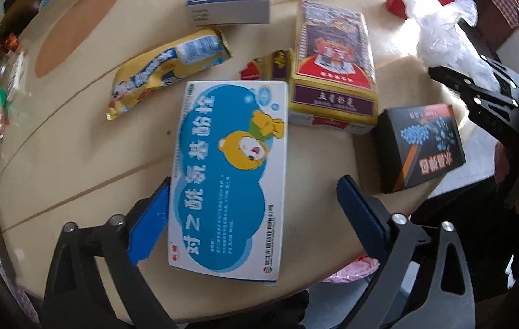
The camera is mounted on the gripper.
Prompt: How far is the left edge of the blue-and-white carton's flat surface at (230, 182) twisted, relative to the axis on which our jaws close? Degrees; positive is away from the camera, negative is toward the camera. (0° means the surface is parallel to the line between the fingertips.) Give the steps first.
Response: Normal (right, down, forward): [-0.04, -0.13, -0.99]
Line between the fingertips: [1.00, 0.00, 0.01]
Result: 3

